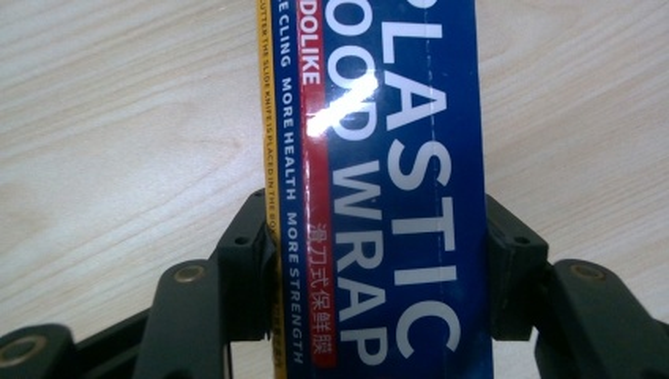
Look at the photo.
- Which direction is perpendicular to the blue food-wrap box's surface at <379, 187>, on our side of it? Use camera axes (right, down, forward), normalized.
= x=0.11, y=-0.07, z=-0.99
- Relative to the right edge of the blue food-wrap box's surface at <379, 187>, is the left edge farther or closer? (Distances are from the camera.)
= Closer
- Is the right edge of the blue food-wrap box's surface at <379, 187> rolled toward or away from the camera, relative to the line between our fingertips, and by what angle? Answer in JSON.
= {"direction": "away", "degrees": 6}
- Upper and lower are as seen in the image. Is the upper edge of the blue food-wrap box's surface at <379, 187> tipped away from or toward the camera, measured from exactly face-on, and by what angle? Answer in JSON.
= {"direction": "away", "degrees": 4}
